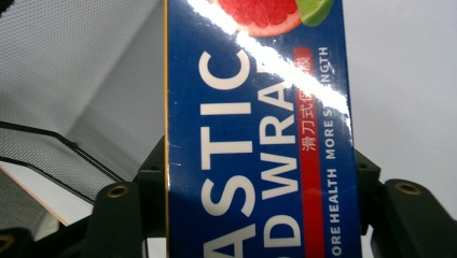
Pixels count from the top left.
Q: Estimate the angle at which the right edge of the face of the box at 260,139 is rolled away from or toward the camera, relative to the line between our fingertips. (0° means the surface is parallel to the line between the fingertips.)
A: 2° toward.
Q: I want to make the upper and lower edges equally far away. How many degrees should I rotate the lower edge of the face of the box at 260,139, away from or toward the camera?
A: Turn it 1° away from the camera.
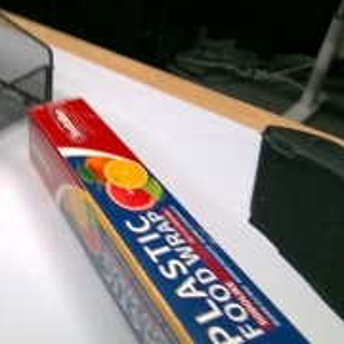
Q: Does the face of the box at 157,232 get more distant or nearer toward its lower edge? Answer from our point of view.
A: Nearer.
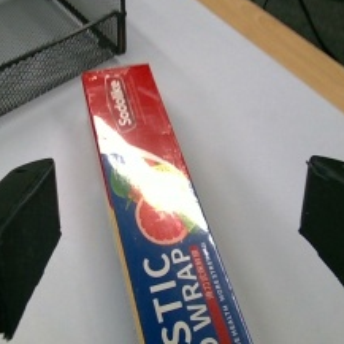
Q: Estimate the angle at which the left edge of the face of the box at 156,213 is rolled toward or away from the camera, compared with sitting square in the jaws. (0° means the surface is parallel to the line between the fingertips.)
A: 3° toward.
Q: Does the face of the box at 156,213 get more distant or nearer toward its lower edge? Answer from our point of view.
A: Nearer.
